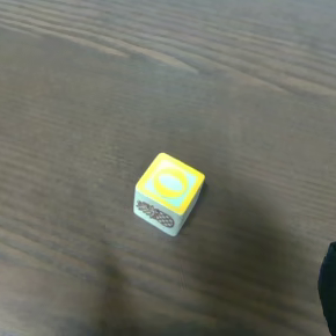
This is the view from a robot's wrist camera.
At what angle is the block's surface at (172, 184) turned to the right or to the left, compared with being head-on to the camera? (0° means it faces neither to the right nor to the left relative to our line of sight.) 5° to the right
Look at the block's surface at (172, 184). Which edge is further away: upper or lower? The upper edge
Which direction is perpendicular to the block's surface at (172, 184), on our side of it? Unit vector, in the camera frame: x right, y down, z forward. (0.06, -0.50, -0.86)
